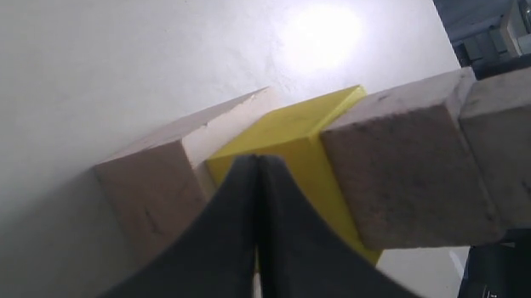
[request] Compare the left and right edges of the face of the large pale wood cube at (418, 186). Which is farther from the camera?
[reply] left
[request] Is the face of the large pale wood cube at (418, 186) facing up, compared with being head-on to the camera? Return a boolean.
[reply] false
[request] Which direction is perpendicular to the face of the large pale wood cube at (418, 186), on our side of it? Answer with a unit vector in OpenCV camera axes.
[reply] x=-0.48, y=0.52, z=-0.71
